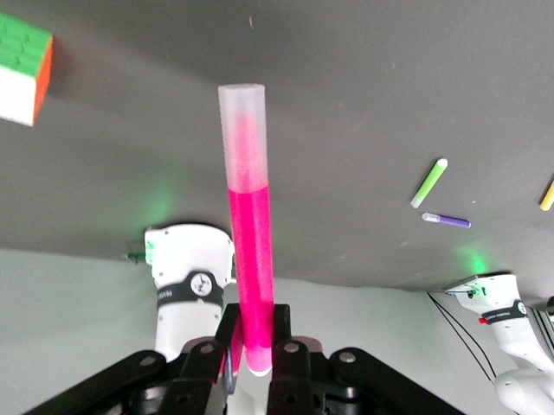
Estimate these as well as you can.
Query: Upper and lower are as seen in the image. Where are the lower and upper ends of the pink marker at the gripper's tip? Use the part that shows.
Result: (262, 375) and (241, 84)
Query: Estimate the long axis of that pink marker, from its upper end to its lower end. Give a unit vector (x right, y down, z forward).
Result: (0.03, 0.92, 0.40)
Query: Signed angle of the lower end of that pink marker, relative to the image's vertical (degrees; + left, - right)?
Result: -4
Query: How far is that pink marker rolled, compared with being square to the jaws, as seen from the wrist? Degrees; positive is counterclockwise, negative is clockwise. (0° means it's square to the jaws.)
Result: 1
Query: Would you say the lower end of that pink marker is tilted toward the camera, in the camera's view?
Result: No.
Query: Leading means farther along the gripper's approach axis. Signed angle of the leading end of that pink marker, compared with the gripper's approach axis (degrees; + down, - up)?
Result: 71
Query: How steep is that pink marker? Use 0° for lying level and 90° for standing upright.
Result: 37 degrees.
